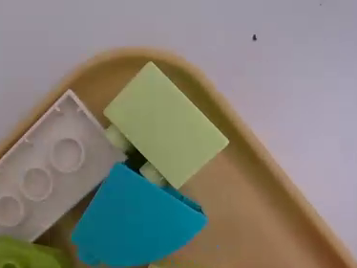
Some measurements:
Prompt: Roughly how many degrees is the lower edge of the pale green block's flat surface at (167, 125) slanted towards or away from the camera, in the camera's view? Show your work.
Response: Normal (right, down, forward): (0.01, -0.11, -0.99)
Result: 8 deg towards

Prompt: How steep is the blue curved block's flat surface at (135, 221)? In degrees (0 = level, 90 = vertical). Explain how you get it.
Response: Normal (right, down, forward): (-0.02, -0.04, -1.00)
Up: (-0.04, -0.08, -1.00)
Result: 2 deg

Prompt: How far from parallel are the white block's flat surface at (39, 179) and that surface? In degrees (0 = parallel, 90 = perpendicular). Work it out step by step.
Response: Normal (right, down, forward): (-0.04, -0.08, -1.00)
Other normal: (-0.02, -0.04, -1.00)
Result: 3 deg

